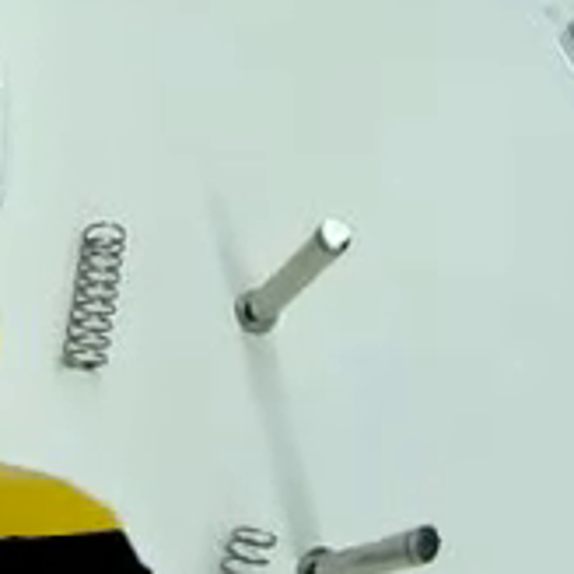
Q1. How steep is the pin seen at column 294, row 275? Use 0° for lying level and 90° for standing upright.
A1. 90 degrees

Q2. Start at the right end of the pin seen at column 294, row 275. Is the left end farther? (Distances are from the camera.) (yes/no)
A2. yes

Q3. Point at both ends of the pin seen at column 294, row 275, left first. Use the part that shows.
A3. column 241, row 324 and column 344, row 224

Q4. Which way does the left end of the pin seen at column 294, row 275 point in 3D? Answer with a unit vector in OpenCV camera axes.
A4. [-0.48, 0.44, 0.76]

